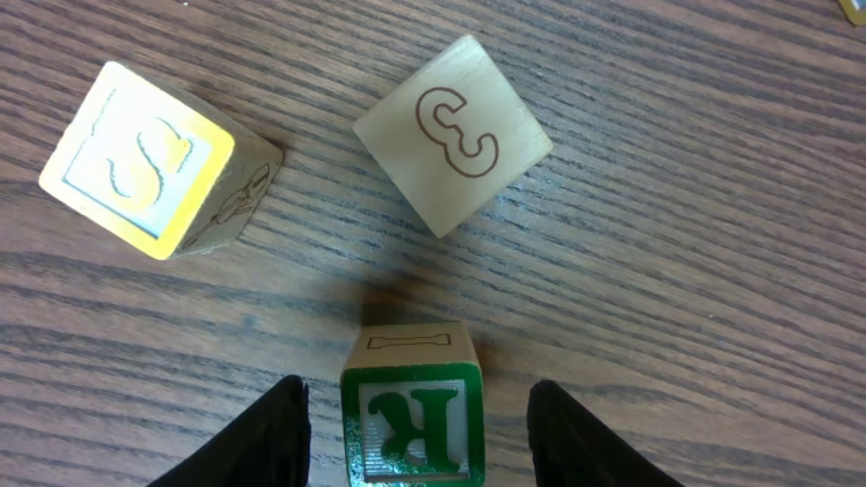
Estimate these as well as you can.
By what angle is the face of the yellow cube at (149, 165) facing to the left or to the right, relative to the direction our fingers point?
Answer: To the right by 1°.
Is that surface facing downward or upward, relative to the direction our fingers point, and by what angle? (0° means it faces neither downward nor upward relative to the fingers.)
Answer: Upward by 18°.
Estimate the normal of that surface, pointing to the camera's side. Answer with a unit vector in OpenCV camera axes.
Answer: x=0.03, y=0.11, z=-0.99
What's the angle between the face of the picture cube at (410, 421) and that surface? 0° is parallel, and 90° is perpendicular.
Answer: 5°.
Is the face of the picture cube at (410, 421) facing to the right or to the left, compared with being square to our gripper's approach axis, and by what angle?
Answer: To the right by 2°.
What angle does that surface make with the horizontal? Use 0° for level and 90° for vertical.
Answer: 5°.
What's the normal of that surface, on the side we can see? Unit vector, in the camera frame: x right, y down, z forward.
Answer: x=0.04, y=0.02, z=-1.00
